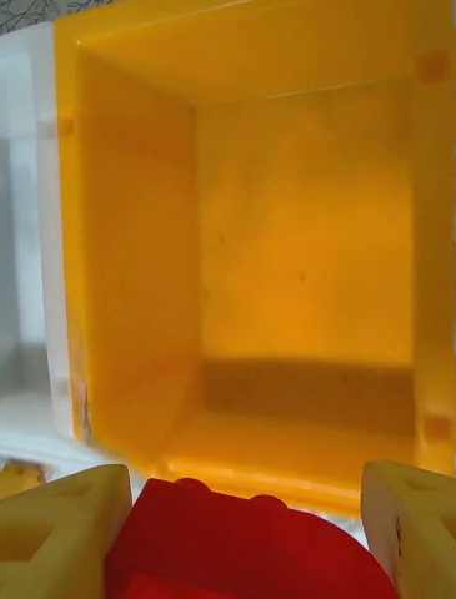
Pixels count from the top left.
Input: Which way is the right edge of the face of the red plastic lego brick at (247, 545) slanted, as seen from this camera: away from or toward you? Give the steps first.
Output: Normal (right, down, forward): [0.21, -0.90, -0.38]
Result: Away from me.
